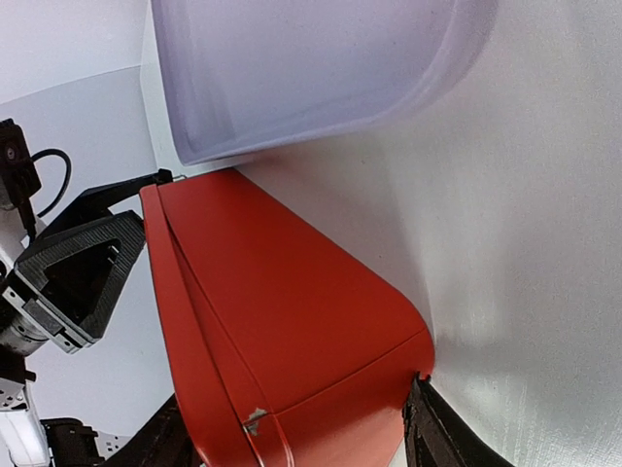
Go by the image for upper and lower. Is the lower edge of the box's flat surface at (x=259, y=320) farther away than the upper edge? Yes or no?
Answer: no
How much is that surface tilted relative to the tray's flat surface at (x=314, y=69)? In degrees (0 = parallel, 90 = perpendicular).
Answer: 88°
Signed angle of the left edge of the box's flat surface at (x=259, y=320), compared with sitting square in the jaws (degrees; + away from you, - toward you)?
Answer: -1
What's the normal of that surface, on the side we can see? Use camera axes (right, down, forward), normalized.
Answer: (0.02, -0.84, -0.55)
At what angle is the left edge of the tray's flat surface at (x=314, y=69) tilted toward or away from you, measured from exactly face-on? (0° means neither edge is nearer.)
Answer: 56° away from me
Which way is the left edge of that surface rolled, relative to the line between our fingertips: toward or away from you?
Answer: away from me
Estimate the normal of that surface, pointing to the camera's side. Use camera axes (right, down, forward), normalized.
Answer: (-0.84, 0.26, -0.49)
